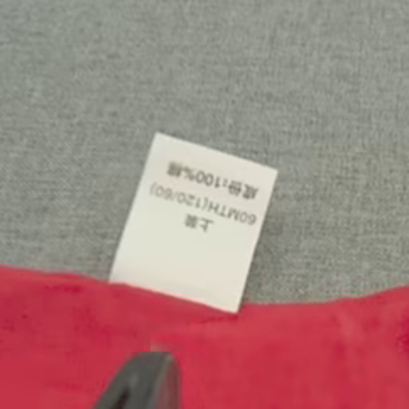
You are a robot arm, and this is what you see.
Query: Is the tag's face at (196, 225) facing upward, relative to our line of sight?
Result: yep
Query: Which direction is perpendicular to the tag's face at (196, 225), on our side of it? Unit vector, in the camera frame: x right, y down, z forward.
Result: [0.08, -0.22, -0.97]
